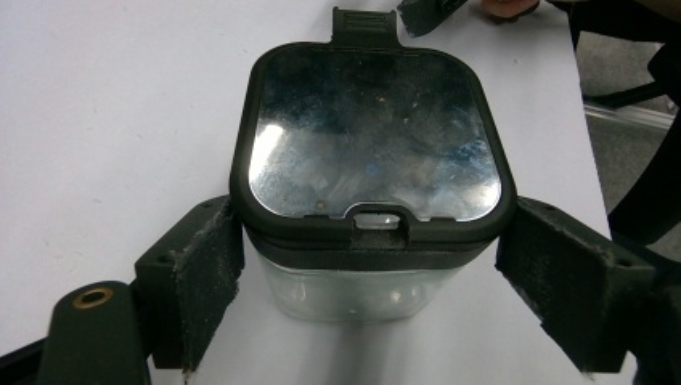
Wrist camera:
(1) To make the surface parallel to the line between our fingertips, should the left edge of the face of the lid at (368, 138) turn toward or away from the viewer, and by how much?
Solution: Turn it 3° away from the viewer.
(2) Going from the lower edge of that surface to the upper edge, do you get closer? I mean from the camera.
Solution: No.
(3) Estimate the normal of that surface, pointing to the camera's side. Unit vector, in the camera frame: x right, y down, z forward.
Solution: [0.06, -0.50, -0.86]
